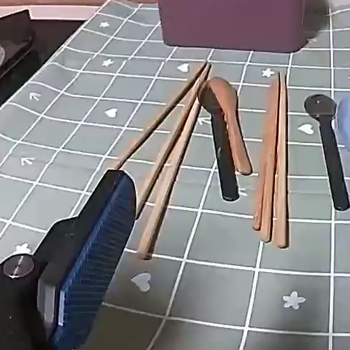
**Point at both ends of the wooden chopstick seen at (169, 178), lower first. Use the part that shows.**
(141, 257) and (198, 98)

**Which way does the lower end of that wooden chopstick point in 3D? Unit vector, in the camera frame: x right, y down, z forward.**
[-0.24, 0.69, -0.68]

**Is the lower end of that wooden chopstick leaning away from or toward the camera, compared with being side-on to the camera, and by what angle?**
toward by 44°

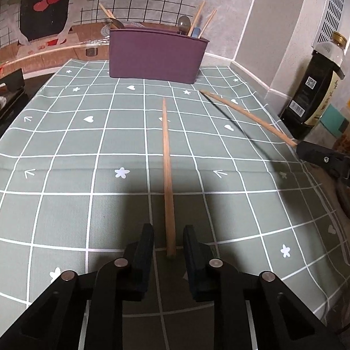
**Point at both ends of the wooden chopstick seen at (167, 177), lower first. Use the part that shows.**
(171, 258) and (163, 98)

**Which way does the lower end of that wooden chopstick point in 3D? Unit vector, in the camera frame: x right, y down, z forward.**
[0.07, 0.78, -0.63]

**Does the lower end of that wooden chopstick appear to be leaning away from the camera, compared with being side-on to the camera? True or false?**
false

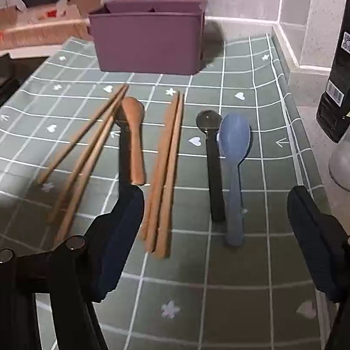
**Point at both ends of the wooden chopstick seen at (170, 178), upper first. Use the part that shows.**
(182, 98) and (160, 257)

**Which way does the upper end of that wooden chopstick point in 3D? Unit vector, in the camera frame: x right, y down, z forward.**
[0.10, -0.76, 0.64]

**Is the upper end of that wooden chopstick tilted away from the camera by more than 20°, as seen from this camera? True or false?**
true

